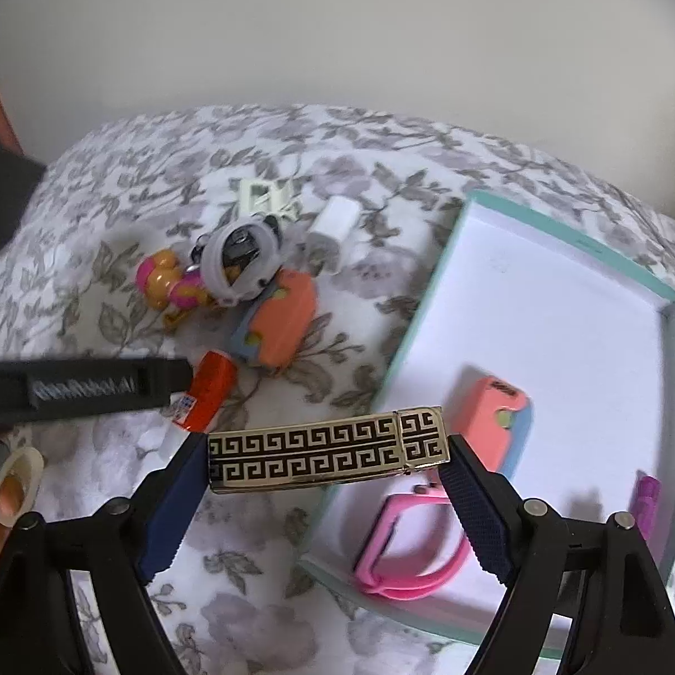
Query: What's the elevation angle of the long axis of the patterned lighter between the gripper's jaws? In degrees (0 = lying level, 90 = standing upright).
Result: 1 deg
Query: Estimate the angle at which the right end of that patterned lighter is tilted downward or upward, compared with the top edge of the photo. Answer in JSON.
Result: {"direction": "up", "degrees": 7}
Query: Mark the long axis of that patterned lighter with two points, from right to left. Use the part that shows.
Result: (x=447, y=434) and (x=206, y=466)
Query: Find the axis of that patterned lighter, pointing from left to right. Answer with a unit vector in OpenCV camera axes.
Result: (0.99, -0.15, 0.02)
